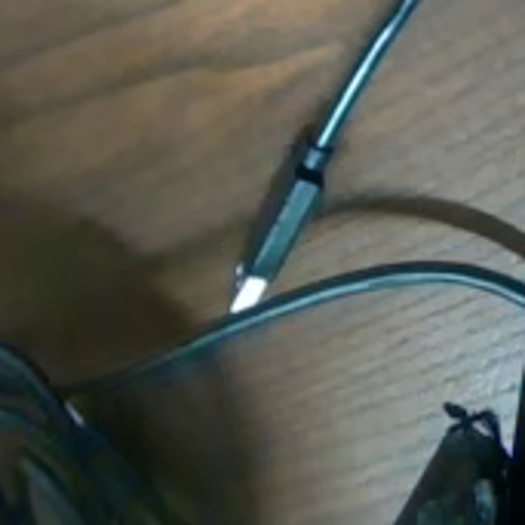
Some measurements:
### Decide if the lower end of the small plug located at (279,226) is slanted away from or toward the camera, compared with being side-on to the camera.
away

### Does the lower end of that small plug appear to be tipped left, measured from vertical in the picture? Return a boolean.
true

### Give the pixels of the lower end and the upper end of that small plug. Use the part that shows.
(237,314) and (319,141)

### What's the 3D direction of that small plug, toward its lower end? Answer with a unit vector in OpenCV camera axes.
(-0.36, 0.79, 0.50)

